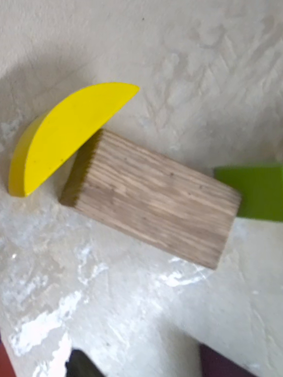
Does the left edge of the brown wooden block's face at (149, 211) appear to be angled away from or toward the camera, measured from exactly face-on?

Toward

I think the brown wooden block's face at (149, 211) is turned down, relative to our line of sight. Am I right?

Yes

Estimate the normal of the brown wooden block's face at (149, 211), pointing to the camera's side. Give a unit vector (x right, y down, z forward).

x=0.49, y=0.12, z=-0.86

